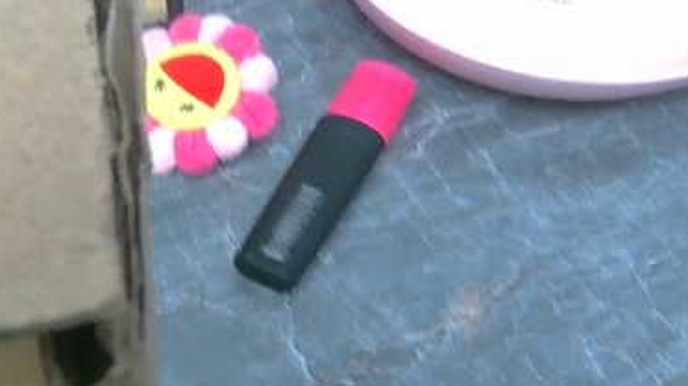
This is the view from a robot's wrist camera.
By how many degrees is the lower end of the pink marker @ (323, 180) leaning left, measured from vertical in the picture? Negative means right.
33
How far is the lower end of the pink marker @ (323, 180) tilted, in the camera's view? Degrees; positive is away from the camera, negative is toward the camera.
-36
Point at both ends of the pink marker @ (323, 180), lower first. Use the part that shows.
(257, 283) and (395, 66)
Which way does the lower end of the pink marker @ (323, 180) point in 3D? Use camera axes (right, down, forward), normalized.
[-0.42, 0.71, -0.57]
